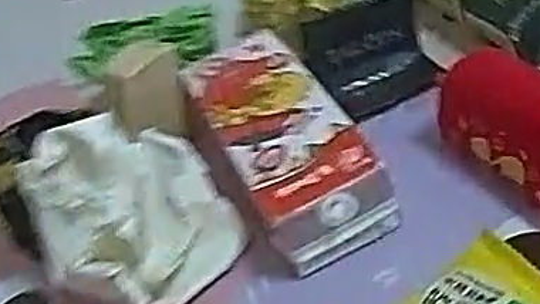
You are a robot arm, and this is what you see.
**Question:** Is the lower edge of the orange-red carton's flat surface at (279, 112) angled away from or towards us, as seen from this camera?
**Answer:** towards

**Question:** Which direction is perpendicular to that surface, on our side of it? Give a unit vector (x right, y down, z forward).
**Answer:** (-0.35, -0.70, -0.62)

